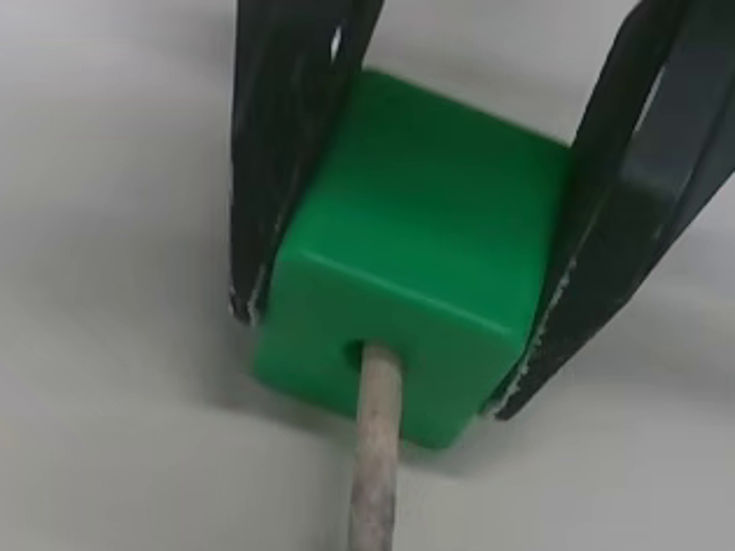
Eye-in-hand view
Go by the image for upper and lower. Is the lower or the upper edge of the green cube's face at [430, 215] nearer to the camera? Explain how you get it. Normal (right, down, forward): x=0.24, y=-0.61, z=-0.75
Result: The lower edge.
